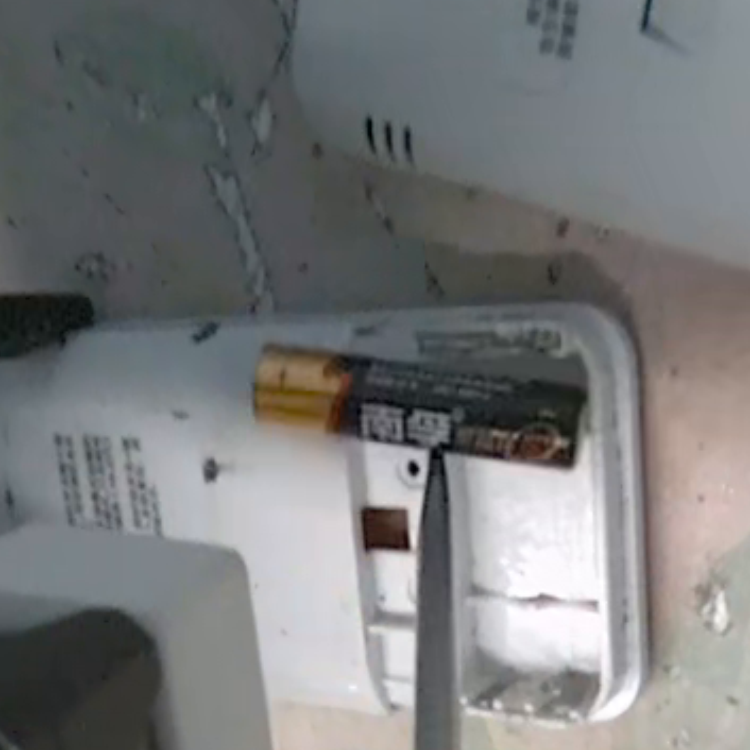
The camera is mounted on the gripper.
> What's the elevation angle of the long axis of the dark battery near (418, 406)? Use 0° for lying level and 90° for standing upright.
6 degrees
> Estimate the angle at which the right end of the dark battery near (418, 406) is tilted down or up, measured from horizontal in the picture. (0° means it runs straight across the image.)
8 degrees down
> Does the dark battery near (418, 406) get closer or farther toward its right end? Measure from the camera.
closer
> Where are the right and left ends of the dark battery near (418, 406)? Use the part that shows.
(583, 428) and (253, 383)
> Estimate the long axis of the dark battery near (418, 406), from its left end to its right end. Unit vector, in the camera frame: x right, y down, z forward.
x=0.90, y=0.11, z=-0.43
